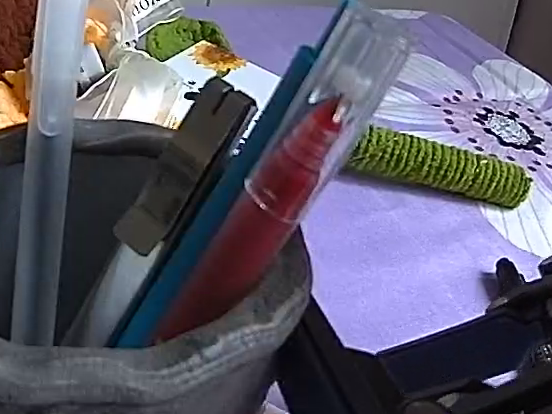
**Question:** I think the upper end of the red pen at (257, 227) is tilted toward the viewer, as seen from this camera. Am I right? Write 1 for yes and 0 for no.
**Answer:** 1

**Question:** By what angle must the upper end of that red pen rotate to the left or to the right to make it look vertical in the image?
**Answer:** turn it left by 34°

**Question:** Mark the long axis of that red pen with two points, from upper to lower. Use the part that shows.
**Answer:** (340, 99) and (169, 350)

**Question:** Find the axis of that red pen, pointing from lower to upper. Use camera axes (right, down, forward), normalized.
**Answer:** [0.51, -0.76, -0.39]

